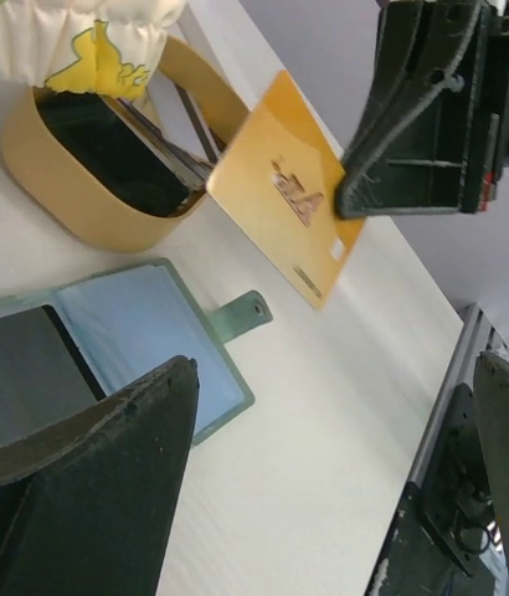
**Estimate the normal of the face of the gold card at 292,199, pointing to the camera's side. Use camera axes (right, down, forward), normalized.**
[0.73, 0.15, -0.67]

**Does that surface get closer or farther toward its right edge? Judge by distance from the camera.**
farther

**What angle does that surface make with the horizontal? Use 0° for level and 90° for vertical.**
36°

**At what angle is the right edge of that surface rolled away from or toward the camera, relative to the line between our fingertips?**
56° away

